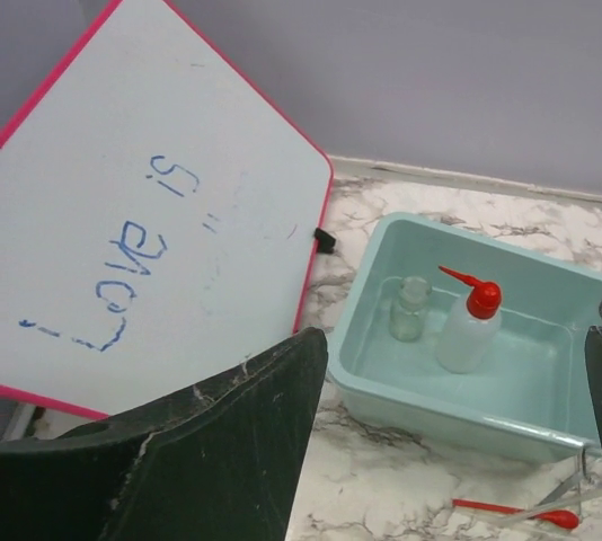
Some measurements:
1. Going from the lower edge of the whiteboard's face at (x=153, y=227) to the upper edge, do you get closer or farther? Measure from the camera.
farther
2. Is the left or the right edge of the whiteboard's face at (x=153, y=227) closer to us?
the left edge
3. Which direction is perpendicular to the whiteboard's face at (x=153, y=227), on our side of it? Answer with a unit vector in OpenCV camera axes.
[0.71, -0.25, -0.65]
